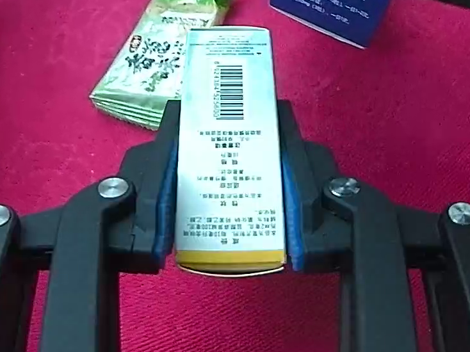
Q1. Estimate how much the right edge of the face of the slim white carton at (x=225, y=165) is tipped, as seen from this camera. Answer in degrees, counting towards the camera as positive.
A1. 0

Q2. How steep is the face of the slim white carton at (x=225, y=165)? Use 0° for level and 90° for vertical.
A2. 9°

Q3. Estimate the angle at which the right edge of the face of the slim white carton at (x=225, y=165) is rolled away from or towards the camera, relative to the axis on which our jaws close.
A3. 0°

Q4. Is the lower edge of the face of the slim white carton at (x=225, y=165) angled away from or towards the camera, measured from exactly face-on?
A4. Towards

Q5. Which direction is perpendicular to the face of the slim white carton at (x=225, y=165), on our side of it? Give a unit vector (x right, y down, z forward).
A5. x=0.03, y=-0.31, z=-0.95

